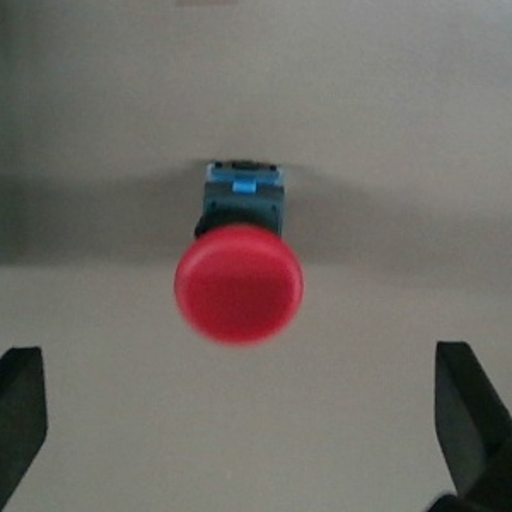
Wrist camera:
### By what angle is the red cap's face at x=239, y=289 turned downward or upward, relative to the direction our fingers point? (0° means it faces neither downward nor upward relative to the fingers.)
downward by 8 deg

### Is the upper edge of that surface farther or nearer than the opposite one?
nearer

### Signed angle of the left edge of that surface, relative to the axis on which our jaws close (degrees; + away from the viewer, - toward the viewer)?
-3

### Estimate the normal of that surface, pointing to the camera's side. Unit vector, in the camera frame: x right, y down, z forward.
(0.01, 0.43, -0.90)

